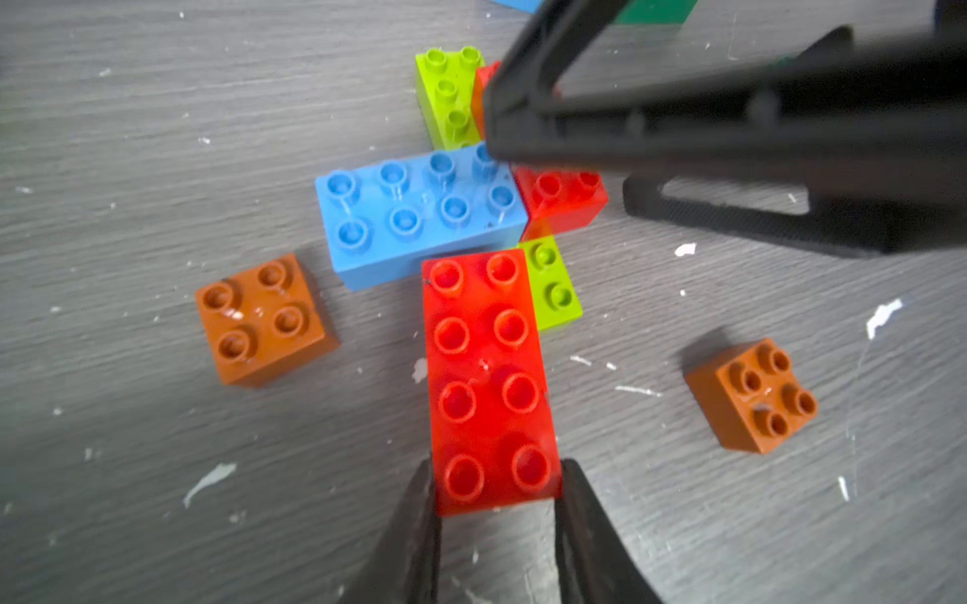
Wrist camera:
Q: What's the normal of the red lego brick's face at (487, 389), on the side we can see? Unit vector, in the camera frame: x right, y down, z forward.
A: [0.01, -0.28, -0.96]
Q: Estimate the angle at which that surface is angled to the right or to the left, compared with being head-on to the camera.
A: Right by 1 degree.
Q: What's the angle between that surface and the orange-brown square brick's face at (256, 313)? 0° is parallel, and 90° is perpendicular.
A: 8 degrees.
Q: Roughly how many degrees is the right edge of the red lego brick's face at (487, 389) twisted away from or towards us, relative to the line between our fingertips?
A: Away by 2 degrees.
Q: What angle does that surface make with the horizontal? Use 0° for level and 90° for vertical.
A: 8 degrees.
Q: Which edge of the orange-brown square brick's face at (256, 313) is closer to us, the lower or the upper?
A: Lower.
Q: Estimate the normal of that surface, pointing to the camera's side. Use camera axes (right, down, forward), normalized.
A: [0.16, -0.30, -0.94]
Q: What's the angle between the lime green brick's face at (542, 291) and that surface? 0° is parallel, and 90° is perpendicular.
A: 11 degrees.
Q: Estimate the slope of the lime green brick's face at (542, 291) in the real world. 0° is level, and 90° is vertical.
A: 10 degrees.
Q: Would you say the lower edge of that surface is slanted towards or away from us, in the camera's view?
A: Towards.
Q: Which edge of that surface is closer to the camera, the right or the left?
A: Left.
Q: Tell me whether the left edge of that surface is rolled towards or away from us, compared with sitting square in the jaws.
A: Towards.
